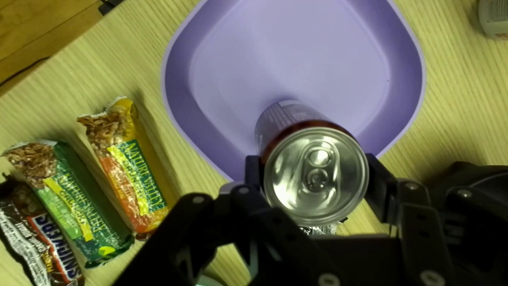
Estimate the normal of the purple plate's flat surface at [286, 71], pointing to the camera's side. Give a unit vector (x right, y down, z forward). [0.03, 0.29, -0.96]
